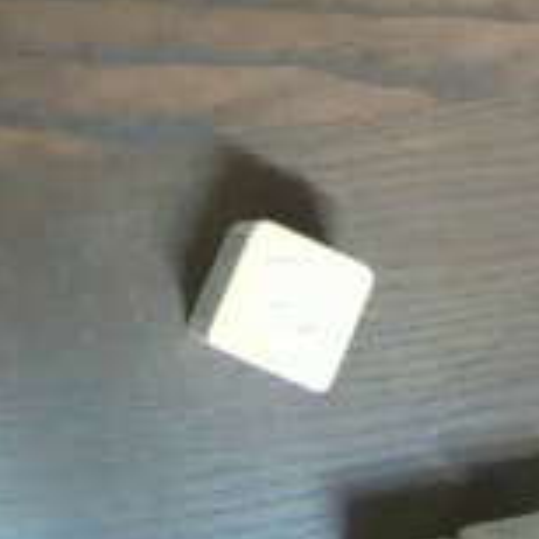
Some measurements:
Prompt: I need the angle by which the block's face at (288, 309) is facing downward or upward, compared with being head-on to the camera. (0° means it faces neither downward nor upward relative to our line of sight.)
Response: 3° downward

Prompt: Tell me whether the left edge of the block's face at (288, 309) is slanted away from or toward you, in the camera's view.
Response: toward me

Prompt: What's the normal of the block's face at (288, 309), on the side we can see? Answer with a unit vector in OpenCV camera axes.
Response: x=0.23, y=0.01, z=-0.97

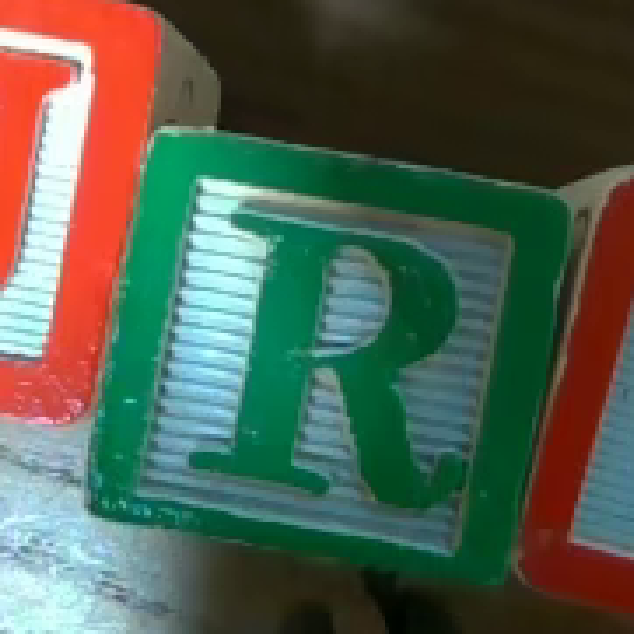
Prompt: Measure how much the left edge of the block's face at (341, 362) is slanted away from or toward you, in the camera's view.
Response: 3° away from me

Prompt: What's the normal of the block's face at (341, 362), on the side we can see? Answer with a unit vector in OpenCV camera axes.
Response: x=-0.08, y=0.07, z=-0.99

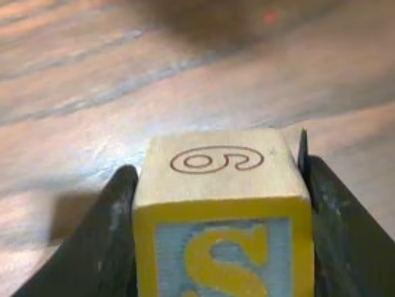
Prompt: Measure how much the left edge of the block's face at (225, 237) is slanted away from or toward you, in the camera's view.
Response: 5° toward me

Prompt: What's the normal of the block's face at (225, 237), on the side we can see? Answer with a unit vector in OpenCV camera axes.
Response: x=0.02, y=0.29, z=-0.96

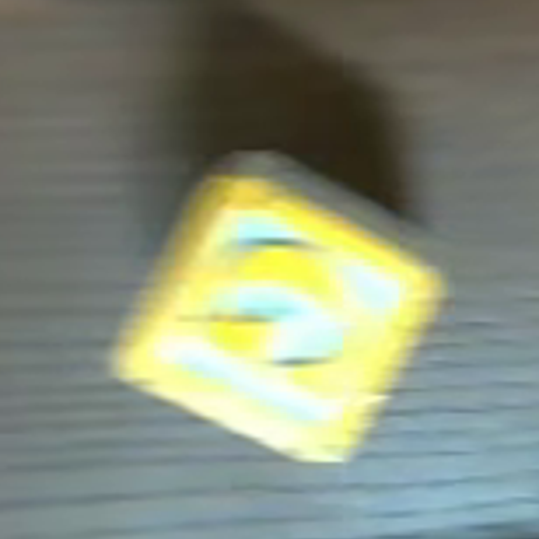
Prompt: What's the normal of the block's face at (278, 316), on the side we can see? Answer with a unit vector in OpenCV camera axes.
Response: x=-0.08, y=0.19, z=-0.98

